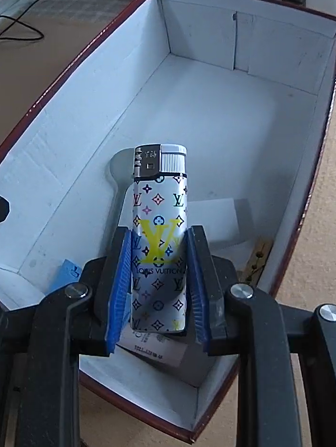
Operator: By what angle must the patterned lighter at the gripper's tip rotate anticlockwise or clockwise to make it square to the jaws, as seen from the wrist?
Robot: Turn it 2° anticlockwise
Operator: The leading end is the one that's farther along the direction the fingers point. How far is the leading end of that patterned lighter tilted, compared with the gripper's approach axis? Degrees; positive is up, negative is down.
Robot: 58
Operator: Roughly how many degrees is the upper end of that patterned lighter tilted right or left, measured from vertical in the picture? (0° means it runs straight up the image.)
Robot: 1° right
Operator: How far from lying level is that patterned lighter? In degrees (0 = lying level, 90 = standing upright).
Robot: 13°
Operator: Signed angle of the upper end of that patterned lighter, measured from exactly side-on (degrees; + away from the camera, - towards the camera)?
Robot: 2
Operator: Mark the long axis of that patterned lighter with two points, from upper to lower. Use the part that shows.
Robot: (x=161, y=144) and (x=156, y=332)
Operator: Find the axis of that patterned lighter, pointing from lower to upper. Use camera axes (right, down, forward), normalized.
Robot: [0.02, -1.00, 0.08]
